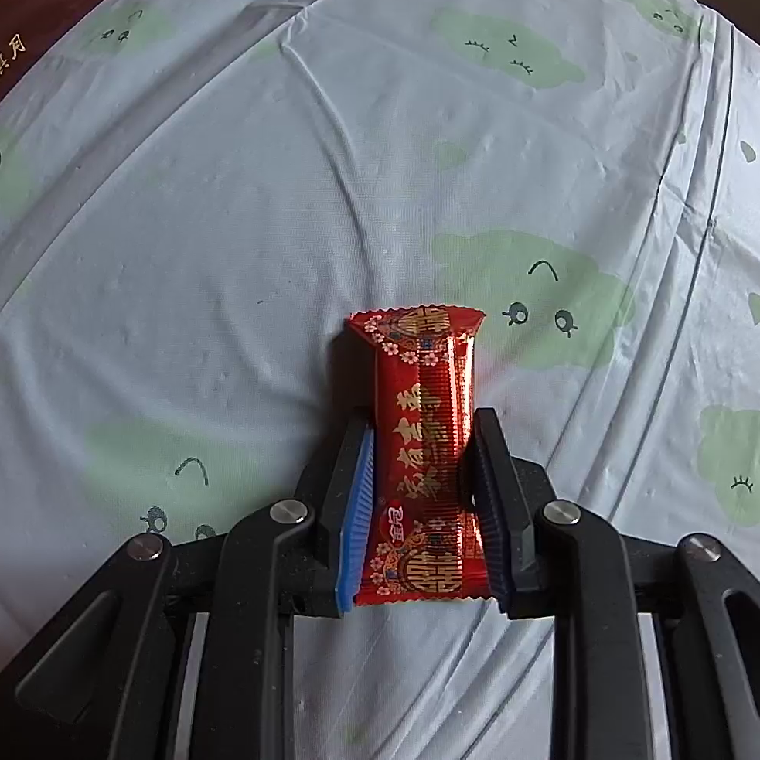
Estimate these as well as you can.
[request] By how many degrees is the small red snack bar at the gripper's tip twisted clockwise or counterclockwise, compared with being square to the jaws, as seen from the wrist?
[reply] 0°.
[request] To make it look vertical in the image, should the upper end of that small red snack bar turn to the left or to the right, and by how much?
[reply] 0°.
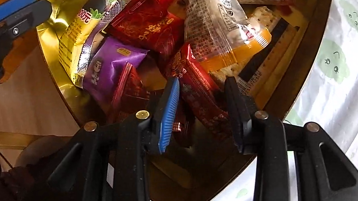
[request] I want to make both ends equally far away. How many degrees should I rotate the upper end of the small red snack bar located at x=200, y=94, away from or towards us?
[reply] Turn it 1° towards us.
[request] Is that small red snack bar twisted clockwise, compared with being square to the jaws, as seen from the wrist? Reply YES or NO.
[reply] NO
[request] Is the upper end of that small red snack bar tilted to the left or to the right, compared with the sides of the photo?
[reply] Left.
